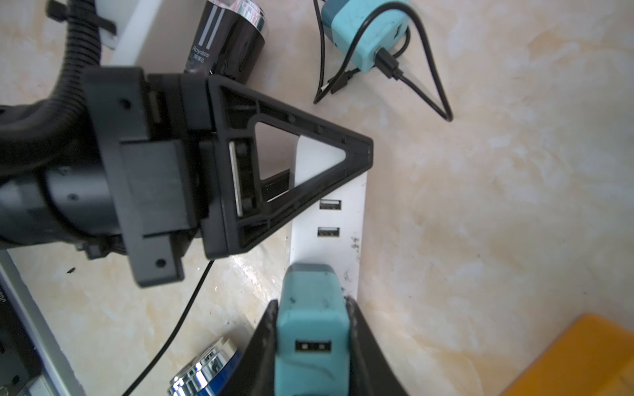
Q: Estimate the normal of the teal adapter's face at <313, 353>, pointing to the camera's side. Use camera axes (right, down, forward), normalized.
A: x=0.07, y=0.04, z=-1.00
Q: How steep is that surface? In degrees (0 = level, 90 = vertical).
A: 13 deg
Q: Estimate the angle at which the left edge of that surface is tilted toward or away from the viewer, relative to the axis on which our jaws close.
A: 2 deg toward the viewer
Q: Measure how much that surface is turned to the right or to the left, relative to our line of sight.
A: 4 deg to the right
